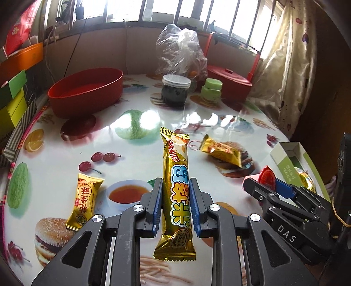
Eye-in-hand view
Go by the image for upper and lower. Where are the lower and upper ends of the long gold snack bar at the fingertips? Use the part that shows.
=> x=178, y=261 and x=173, y=126
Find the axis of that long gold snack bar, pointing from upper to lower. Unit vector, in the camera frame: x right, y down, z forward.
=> (0.03, 0.77, -0.63)
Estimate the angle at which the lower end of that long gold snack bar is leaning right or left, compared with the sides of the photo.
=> 2° right.
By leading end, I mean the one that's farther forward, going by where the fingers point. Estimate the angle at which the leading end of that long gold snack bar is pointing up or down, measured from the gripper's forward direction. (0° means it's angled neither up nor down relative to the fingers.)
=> 37° up.
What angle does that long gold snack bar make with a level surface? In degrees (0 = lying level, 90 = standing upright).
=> 5°.
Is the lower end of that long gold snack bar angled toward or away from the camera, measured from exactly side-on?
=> Toward.
